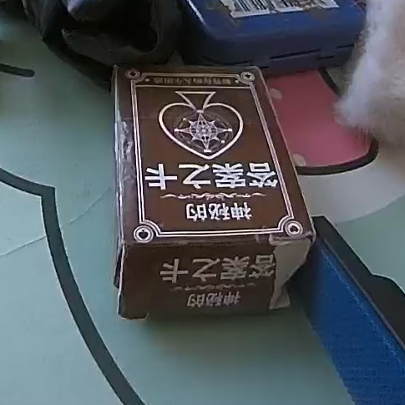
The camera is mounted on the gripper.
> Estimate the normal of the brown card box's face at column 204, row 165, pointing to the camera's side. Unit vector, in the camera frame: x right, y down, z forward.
[0.16, -0.62, -0.77]
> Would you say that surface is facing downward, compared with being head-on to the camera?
no
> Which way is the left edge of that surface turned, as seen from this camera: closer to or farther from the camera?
closer
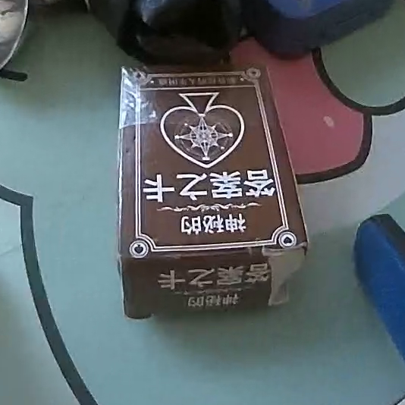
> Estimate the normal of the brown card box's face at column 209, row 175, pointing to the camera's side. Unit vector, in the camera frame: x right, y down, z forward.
[0.07, -0.47, -0.88]
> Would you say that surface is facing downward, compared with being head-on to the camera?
no
